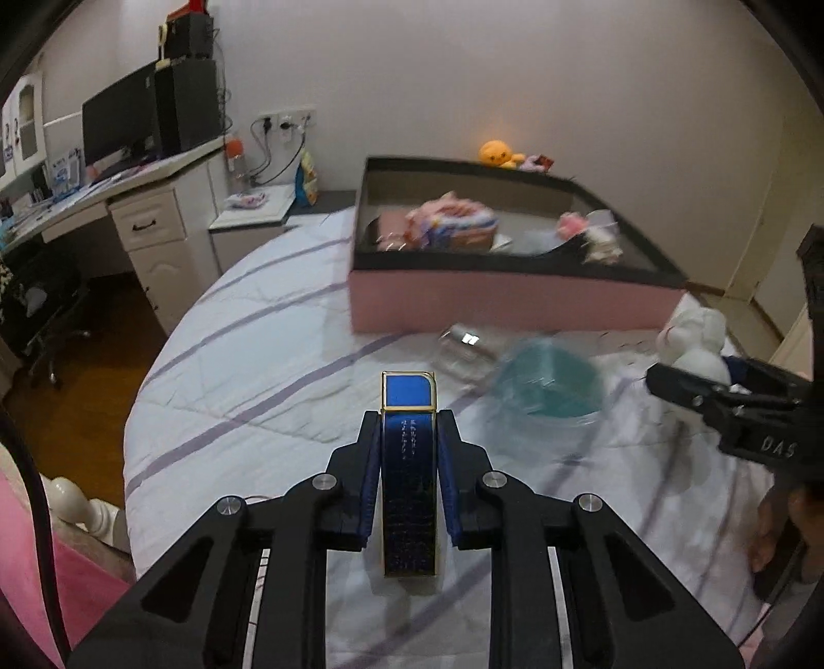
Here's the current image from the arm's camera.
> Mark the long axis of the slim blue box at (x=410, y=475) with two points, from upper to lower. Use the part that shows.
(x=406, y=371) and (x=413, y=577)
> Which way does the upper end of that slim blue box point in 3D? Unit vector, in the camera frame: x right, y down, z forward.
x=-0.04, y=-0.90, z=0.43
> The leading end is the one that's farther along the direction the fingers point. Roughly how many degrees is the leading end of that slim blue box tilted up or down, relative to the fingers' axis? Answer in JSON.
{"direction": "up", "degrees": 50}
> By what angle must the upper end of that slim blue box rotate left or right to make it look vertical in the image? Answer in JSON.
{"turn": "right", "degrees": 2}
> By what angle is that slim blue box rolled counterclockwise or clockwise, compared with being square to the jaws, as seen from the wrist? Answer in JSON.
{"direction": "counterclockwise", "degrees": 2}
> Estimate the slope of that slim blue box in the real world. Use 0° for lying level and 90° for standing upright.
21 deg
